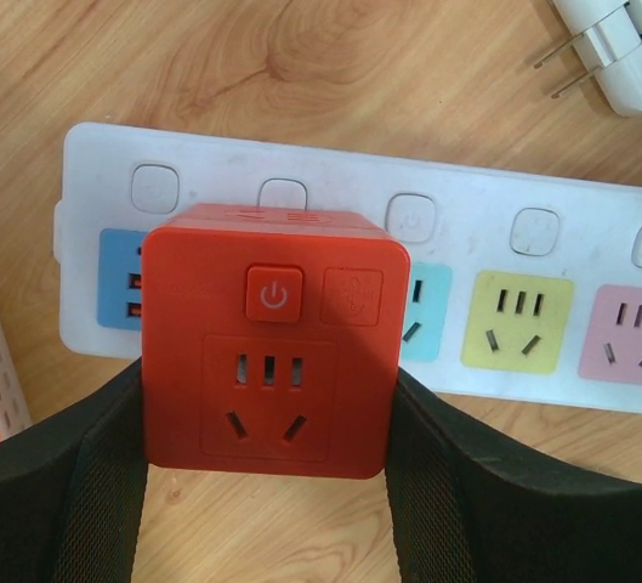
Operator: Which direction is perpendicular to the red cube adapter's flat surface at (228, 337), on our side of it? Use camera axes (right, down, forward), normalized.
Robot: (0.07, 0.22, -0.97)
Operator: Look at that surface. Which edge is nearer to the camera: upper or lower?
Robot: Upper.
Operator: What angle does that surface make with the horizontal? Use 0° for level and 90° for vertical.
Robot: 1 degree.
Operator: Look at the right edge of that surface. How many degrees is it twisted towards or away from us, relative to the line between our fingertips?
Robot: 1 degree towards.
